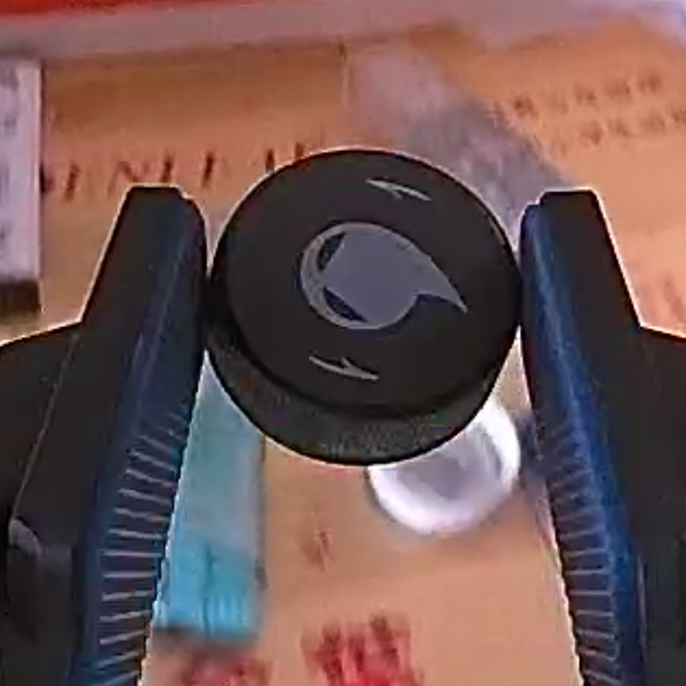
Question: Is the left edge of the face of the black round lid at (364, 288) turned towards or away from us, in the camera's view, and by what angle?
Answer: towards us by 5 degrees

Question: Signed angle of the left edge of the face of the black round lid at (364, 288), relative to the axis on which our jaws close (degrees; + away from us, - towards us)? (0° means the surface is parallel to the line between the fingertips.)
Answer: -4

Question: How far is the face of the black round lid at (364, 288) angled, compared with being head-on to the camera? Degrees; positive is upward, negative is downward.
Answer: 27

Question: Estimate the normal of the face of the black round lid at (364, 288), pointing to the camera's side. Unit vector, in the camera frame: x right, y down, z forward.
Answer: (0.06, -0.42, -0.91)

